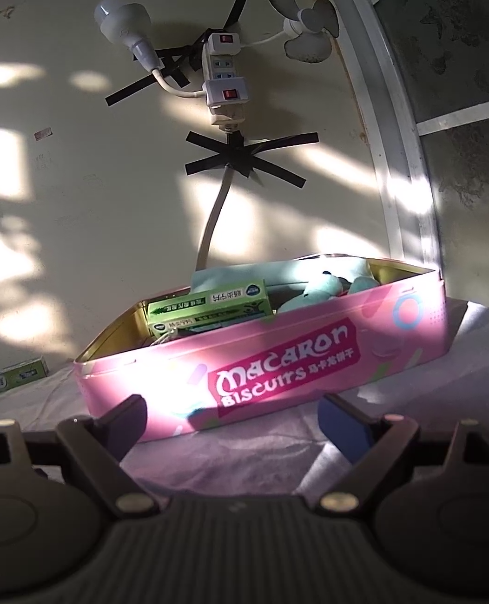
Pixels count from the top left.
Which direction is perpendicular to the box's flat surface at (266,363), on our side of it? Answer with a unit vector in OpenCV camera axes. x=0.12, y=0.17, z=-0.98
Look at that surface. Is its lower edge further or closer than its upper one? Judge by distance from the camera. further
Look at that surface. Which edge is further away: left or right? right
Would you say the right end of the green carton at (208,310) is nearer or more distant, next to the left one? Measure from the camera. nearer
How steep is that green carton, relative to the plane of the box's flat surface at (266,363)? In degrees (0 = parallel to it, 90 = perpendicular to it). 10°
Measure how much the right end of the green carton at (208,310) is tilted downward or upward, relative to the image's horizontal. up by 11°
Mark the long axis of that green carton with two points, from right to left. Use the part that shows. (269,298) and (147,322)
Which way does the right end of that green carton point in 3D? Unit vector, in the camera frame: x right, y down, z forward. x=0.98, y=-0.19, z=-0.09
